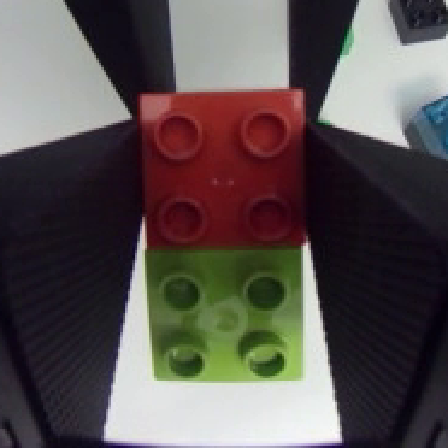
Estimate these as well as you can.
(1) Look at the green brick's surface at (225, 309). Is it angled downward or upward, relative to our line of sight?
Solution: Down
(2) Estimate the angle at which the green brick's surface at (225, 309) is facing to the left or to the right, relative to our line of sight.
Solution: 2 degrees left
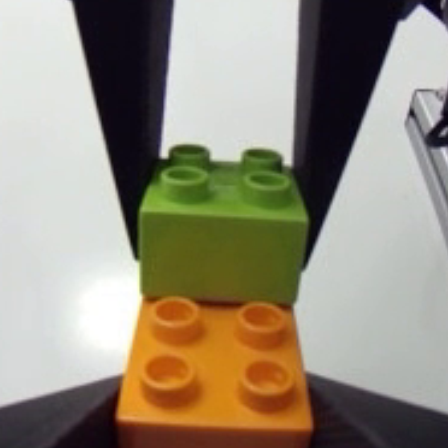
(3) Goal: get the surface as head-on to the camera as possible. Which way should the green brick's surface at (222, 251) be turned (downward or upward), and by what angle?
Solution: Turn it 26 degrees up
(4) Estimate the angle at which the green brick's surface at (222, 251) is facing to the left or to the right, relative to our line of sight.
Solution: 1 degree left
